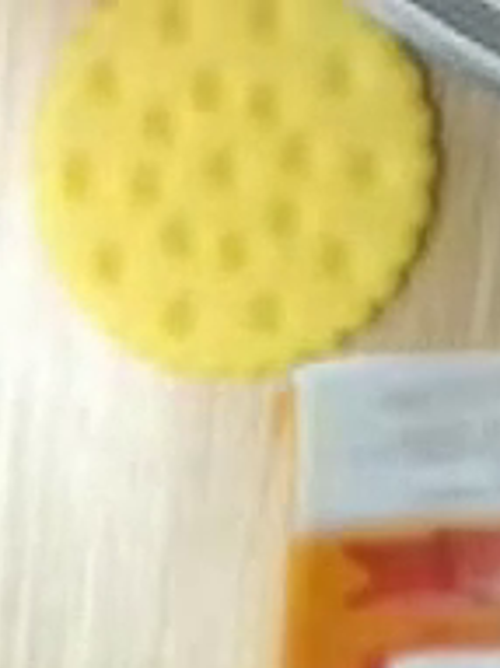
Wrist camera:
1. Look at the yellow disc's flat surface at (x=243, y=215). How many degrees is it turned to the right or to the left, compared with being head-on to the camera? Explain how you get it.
Normal (right, down, forward): x=-0.06, y=0.13, z=-0.99
Result: left by 4°
